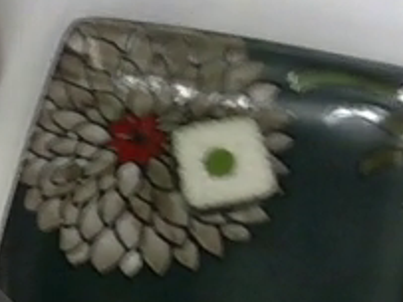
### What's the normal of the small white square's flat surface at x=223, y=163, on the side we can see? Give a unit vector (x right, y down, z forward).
x=0.03, y=-0.26, z=-0.96

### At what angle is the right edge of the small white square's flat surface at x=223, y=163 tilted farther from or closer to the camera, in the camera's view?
3 degrees farther from the camera

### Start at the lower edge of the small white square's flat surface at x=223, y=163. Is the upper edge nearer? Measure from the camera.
no

